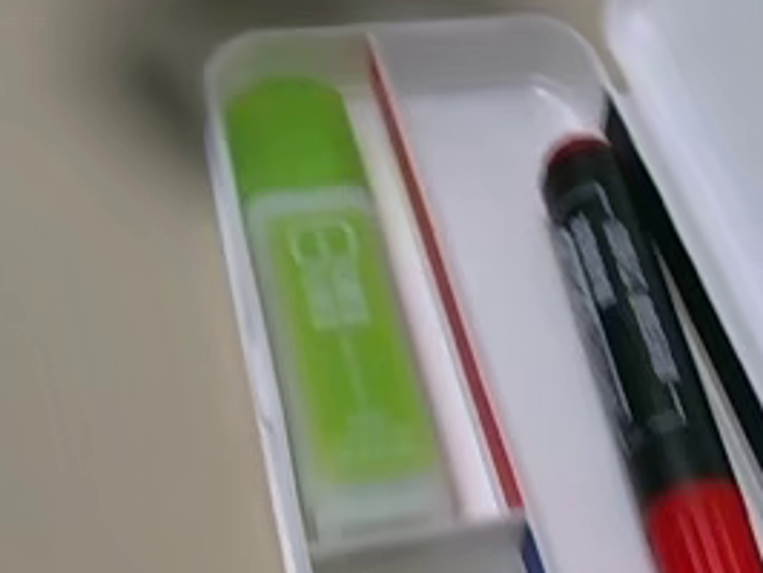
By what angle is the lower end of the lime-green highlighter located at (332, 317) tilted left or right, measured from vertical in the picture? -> Right by 14 degrees.
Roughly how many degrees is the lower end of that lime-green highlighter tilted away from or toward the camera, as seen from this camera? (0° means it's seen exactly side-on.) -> Toward the camera by 46 degrees.
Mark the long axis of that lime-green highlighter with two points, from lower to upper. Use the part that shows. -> (386, 535) and (273, 78)
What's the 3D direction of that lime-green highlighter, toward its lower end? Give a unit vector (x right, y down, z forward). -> [0.18, 0.69, -0.70]
